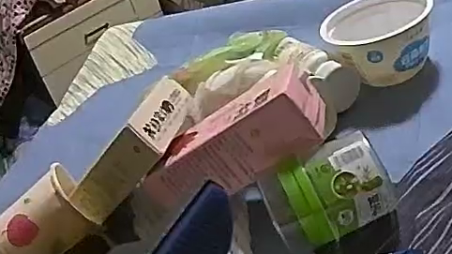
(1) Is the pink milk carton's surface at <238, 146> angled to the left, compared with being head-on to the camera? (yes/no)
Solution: Yes.
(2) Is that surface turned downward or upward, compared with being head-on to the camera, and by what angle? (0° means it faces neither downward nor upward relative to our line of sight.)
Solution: Downward by 27°.
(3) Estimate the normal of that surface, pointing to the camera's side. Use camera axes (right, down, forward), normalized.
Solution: [-0.24, 0.41, -0.88]
